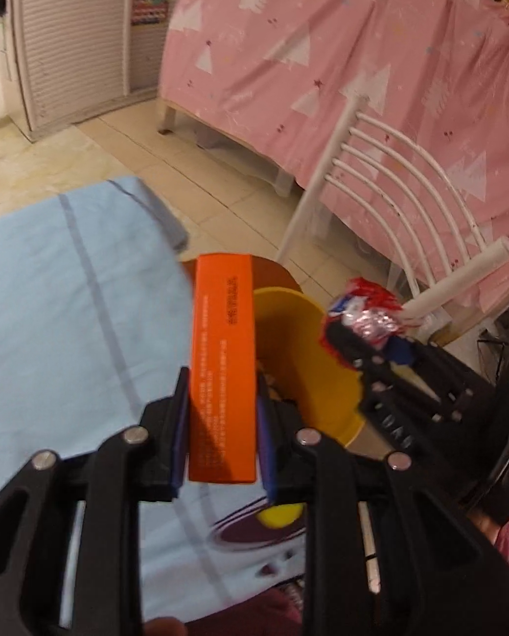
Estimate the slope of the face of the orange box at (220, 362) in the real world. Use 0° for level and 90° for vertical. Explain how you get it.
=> Normal (right, down, forward): x=0.09, y=-0.39, z=-0.92
Up: x=0.25, y=-0.45, z=-0.86
Result: 10°.
